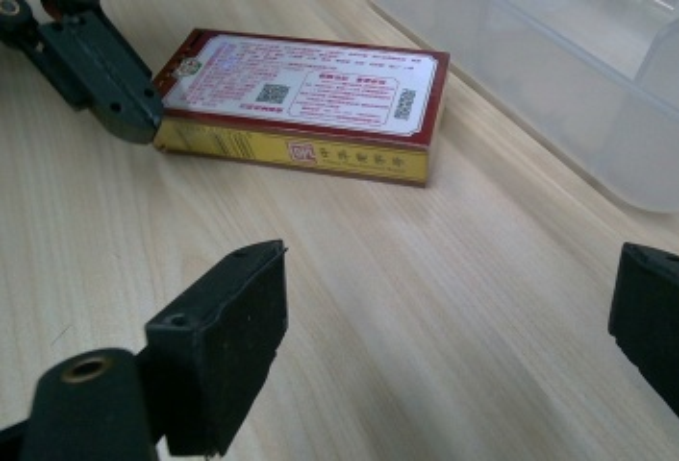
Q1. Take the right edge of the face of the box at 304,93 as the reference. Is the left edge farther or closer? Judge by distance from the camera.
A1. Farther

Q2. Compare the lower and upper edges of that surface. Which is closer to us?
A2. The lower edge

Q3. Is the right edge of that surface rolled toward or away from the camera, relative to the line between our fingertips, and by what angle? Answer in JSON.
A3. {"direction": "toward", "degrees": 2}

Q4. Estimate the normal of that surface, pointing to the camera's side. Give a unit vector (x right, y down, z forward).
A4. [-0.16, -0.54, -0.83]

